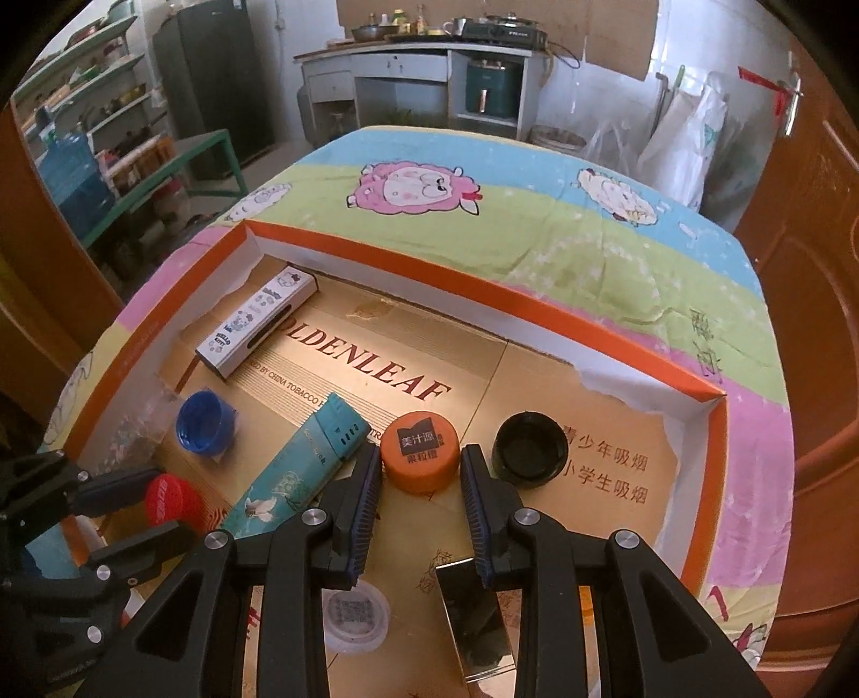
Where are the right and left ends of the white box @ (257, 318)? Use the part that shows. (308, 270) and (209, 368)
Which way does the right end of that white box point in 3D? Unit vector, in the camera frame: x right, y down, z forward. [0.49, -0.69, 0.53]
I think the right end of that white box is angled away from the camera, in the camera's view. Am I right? Yes.
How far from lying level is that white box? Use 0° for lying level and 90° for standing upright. 2 degrees.
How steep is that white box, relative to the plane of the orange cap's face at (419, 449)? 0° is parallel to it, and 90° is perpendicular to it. 5 degrees.
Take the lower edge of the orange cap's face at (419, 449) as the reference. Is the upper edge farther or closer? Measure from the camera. Farther.
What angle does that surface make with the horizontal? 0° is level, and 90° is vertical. 10 degrees.
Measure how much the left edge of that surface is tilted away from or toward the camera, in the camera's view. 5 degrees away from the camera.
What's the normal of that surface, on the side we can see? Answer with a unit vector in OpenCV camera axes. [-0.06, -0.71, -0.70]
